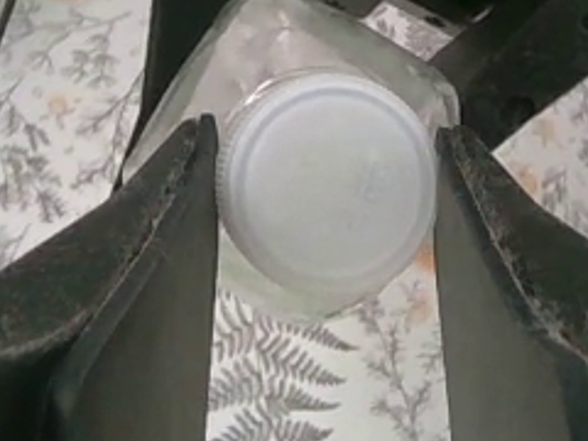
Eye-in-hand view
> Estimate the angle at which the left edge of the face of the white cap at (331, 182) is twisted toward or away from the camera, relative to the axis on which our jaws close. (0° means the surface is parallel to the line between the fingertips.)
Toward the camera by 10 deg.
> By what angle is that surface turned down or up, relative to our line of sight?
Down by 5 deg.
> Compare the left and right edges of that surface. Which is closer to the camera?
The left edge.
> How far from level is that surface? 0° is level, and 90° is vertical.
37 deg.
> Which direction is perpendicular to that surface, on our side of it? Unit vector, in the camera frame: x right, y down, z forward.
(0.12, 0.12, -0.99)
